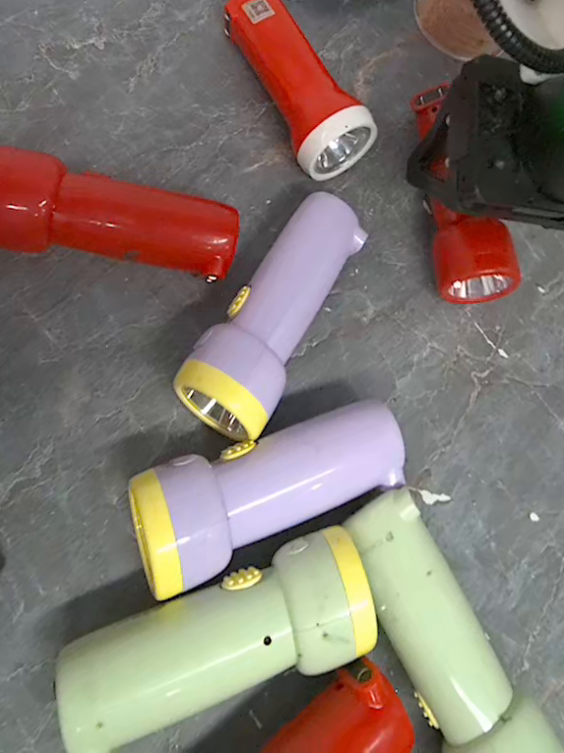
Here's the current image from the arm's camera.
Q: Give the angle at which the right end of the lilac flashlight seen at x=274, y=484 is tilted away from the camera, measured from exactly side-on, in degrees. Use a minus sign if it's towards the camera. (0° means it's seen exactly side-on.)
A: 19
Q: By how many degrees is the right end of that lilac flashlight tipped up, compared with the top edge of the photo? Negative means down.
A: 24
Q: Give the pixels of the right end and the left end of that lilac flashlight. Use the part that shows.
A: x=399, y=429 and x=138, y=544
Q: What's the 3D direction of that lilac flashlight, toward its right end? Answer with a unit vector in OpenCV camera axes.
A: [0.89, -0.28, 0.36]
